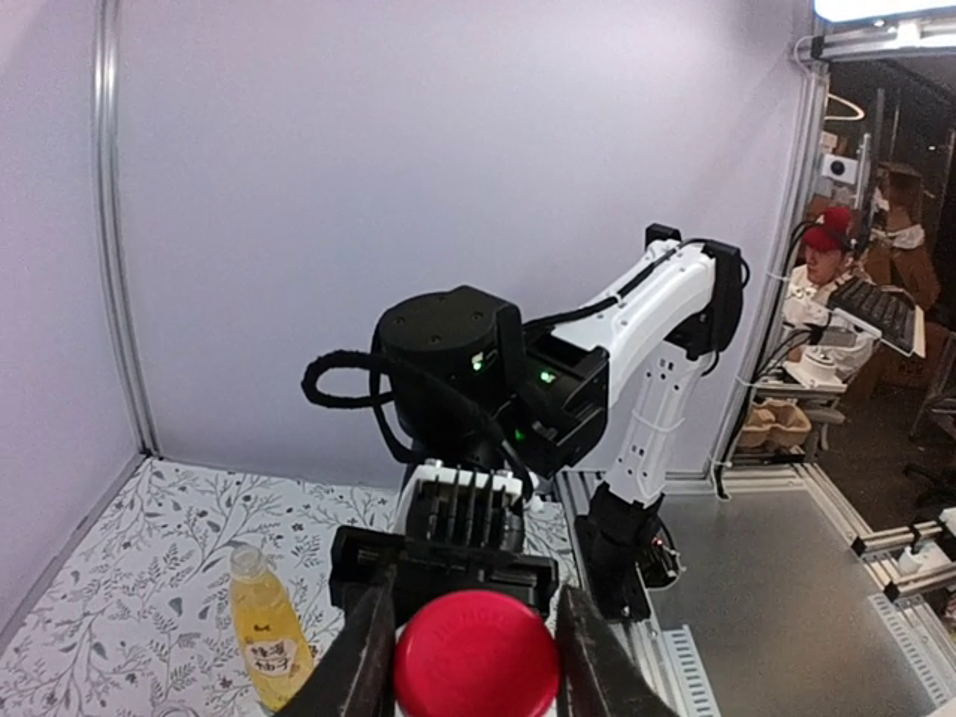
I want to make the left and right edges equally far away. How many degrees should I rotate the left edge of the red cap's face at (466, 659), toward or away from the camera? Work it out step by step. Normal (right, down, forward): (0.05, -0.69, -0.72)
Result: Turn it away from the camera by 2°.
